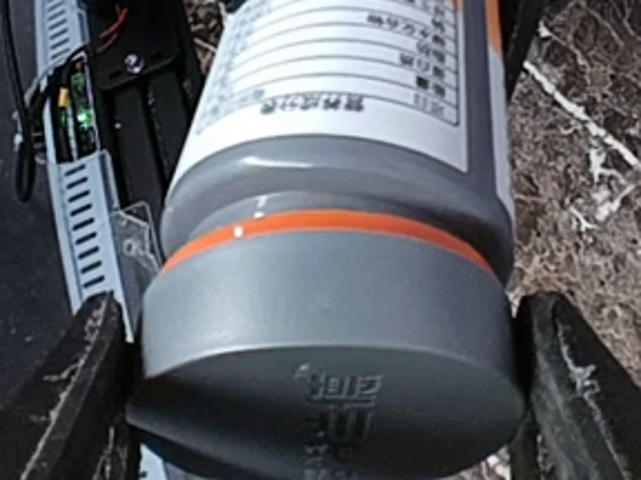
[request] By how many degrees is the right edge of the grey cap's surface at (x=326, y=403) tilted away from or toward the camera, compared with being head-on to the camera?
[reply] 1 deg away
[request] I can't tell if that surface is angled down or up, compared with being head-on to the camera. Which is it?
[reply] down
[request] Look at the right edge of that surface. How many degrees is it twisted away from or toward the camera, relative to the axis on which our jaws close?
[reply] 1 deg away
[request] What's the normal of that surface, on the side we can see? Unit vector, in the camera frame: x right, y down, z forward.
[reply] [0.00, 0.71, -0.70]
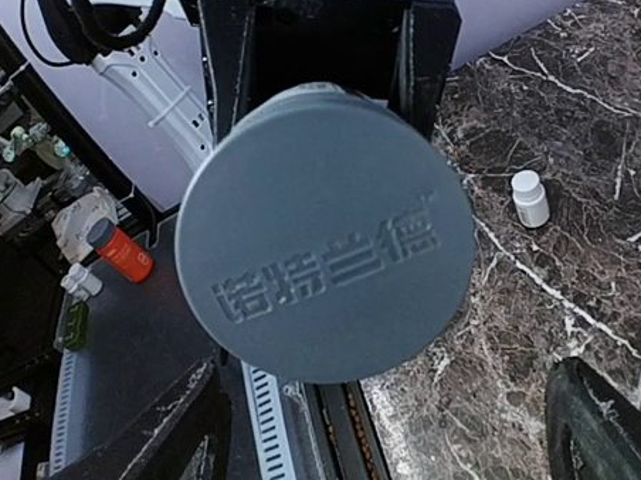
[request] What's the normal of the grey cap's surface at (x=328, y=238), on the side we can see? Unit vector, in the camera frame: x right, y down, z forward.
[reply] [0.03, 0.33, -0.94]
